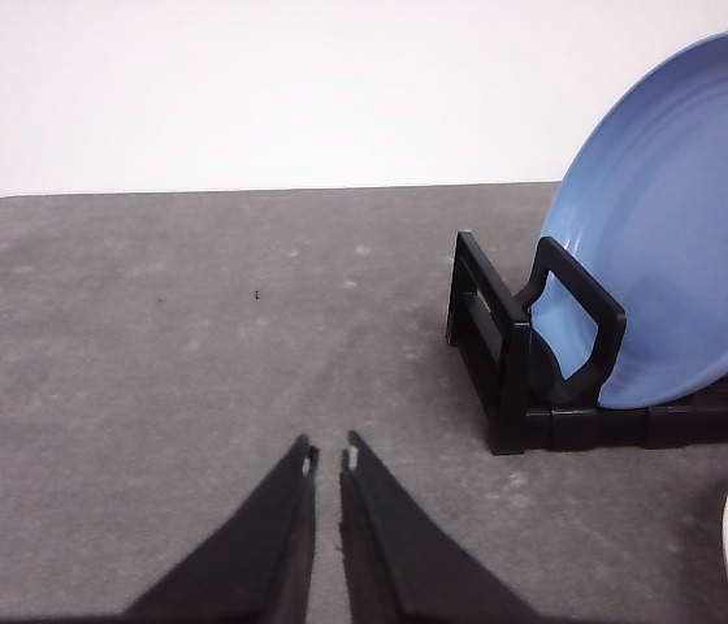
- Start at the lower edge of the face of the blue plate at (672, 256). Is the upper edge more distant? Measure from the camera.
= yes
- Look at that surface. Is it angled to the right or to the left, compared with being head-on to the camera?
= to the left
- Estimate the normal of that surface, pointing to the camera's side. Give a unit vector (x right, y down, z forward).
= [-0.92, -0.28, -0.27]
